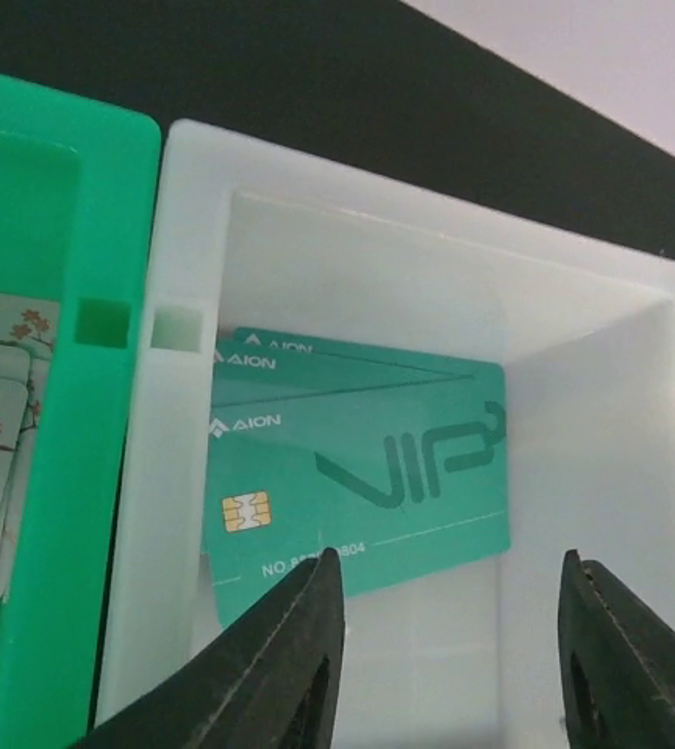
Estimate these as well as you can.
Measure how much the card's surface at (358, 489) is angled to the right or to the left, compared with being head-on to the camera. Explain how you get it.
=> Normal (right, down, forward): [0.31, -0.21, -0.93]
Result: Right by 20°.
